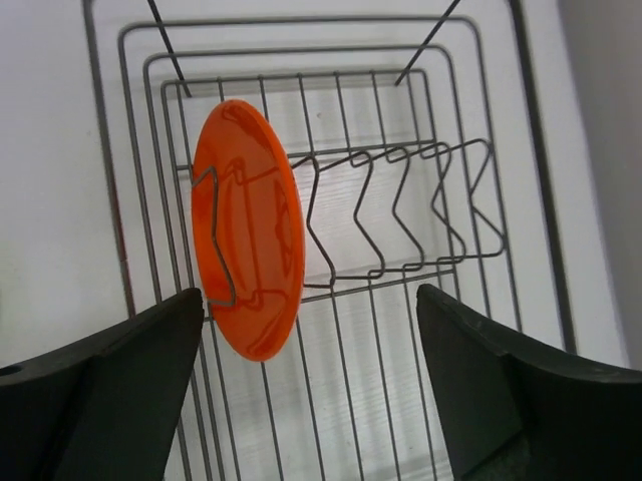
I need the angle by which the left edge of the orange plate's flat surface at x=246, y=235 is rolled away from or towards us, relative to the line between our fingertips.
54 deg away from us.
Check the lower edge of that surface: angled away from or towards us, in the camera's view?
Away from us.
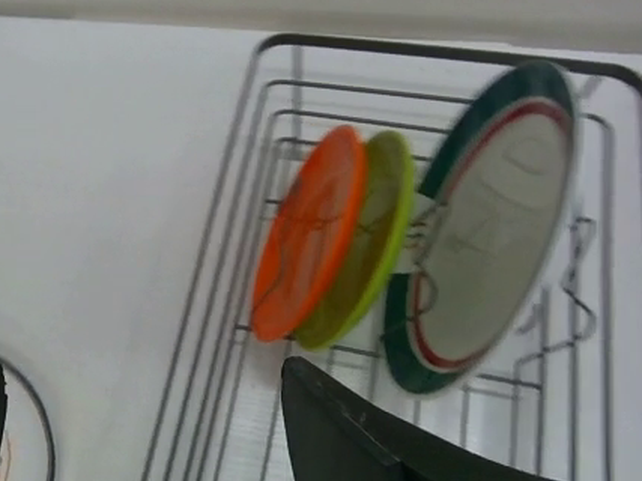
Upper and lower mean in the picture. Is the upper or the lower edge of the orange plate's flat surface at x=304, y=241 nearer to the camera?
The lower edge.
